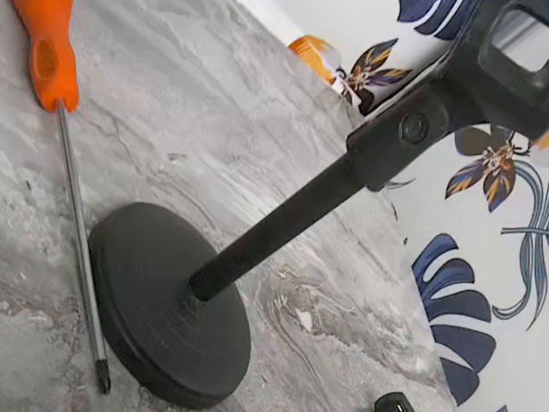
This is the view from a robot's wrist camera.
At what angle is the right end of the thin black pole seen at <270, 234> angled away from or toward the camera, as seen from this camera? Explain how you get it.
Ends: right <355, 170>; left <192, 293>
Axis, left to right (right, down, forward): [0.75, -0.50, -0.45]
Result: 29 degrees toward
